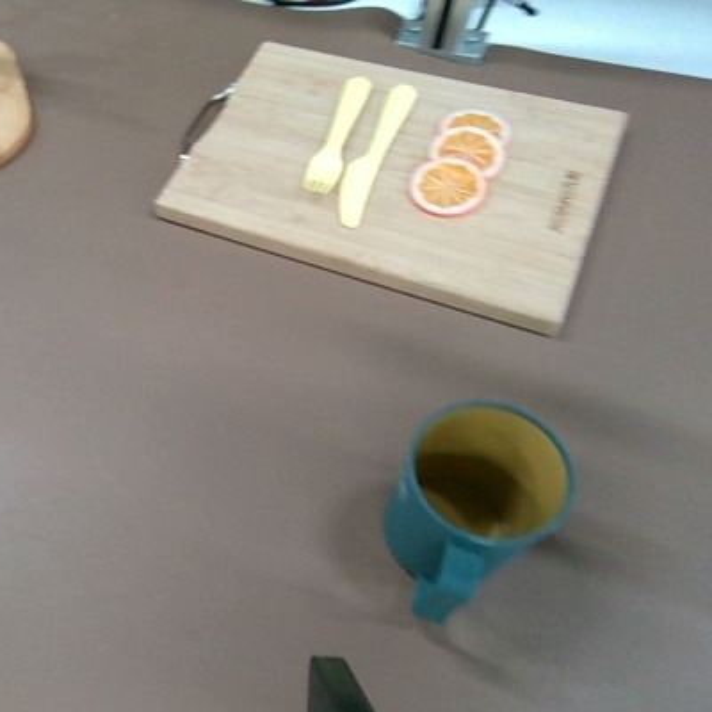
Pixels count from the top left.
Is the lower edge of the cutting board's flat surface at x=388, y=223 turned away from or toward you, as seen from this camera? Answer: Toward me.
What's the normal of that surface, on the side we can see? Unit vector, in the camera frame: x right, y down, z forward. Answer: (0.13, -0.55, -0.82)
